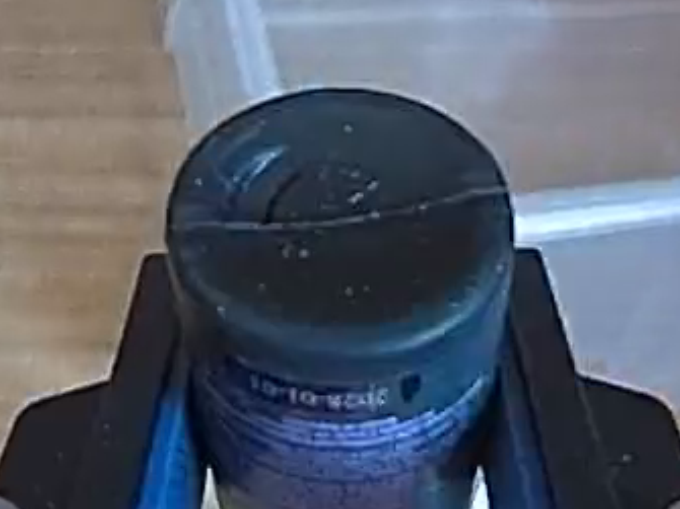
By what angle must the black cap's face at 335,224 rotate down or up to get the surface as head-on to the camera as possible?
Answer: Turn it 46 deg down.
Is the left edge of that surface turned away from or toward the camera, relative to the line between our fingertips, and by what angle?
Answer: 4 deg away.
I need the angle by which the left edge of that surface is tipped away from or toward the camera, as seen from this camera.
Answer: 5 deg away.
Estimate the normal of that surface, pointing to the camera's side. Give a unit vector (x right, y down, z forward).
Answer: (-0.06, -0.70, -0.72)
